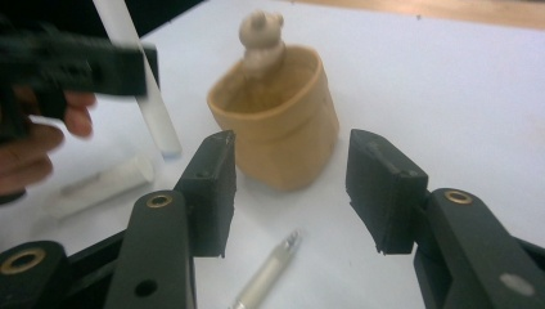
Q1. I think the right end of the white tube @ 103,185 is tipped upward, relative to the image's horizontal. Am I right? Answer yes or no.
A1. Yes

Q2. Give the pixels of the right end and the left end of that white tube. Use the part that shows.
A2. 151,163 and 46,211

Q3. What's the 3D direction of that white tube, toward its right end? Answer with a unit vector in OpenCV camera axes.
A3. (0.91, -0.41, 0.03)

